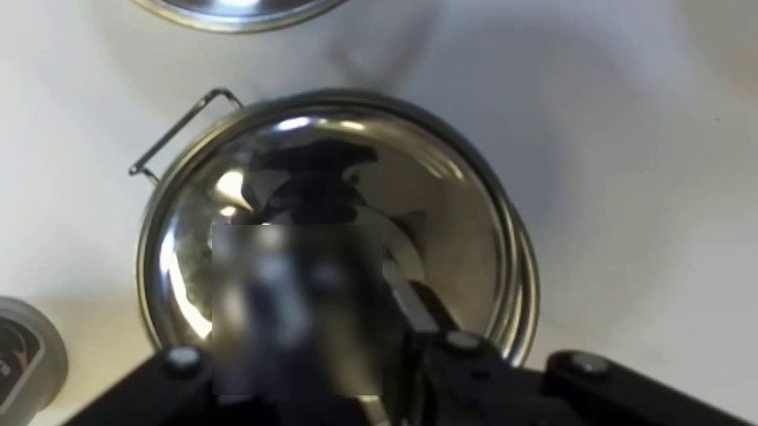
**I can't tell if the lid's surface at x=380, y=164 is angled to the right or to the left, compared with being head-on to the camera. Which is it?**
to the right

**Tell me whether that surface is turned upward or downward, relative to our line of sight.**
downward

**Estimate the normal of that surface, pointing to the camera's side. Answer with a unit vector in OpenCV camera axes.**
x=0.15, y=0.21, z=-0.97

